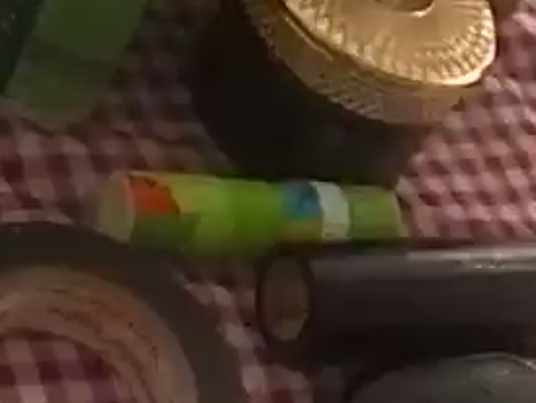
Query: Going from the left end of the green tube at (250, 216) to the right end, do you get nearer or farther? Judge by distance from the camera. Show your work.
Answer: Ends: right (406, 218); left (92, 215)
Axis, left to right (right, down, forward): (0.85, 0.01, 0.52)
Result: Farther.
